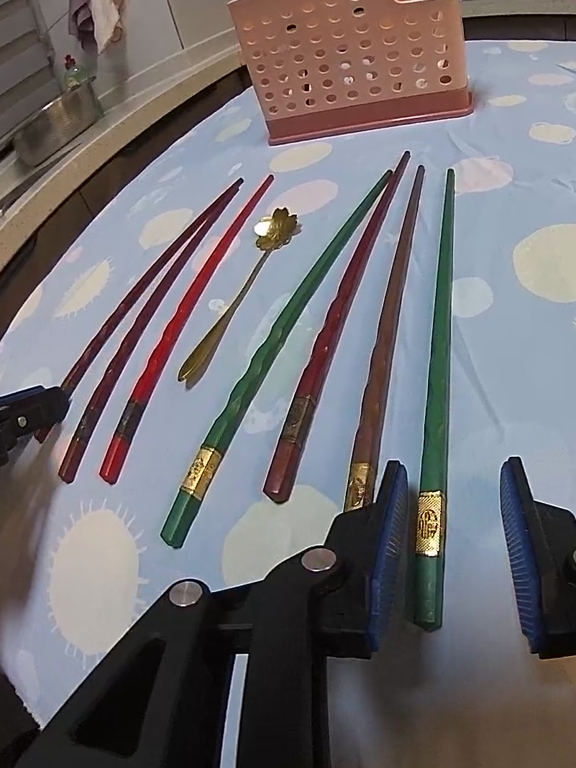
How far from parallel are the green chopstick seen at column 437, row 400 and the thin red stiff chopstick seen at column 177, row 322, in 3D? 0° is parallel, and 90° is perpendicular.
1 degree
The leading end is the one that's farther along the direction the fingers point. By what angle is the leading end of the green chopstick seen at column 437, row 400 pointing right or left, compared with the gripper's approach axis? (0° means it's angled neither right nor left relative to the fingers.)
1 degree right
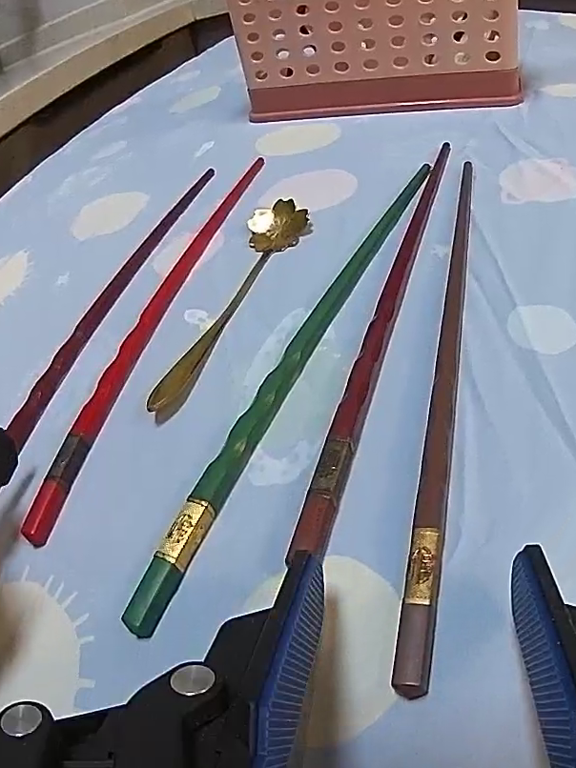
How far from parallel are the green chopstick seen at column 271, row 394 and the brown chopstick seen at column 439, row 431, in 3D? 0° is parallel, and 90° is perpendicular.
12 degrees
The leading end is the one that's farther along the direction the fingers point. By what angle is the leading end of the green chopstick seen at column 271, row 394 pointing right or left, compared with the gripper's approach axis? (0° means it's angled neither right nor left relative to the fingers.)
22 degrees right
